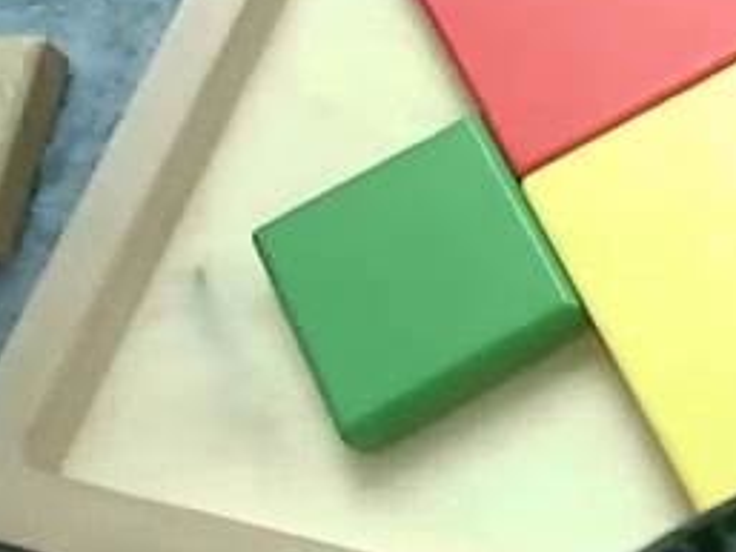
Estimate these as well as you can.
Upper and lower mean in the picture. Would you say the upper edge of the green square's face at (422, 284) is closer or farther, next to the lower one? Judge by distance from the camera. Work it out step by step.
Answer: Normal (right, down, forward): [-0.42, -0.37, -0.83]
Result: farther
